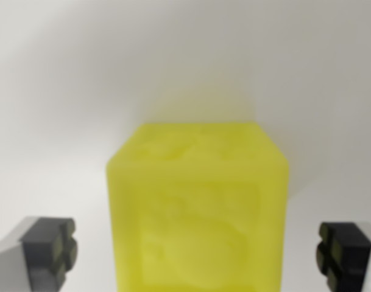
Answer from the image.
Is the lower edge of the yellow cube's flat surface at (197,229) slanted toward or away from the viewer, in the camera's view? Away from the viewer
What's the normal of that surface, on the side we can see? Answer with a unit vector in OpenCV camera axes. (-0.02, 0.28, -0.96)
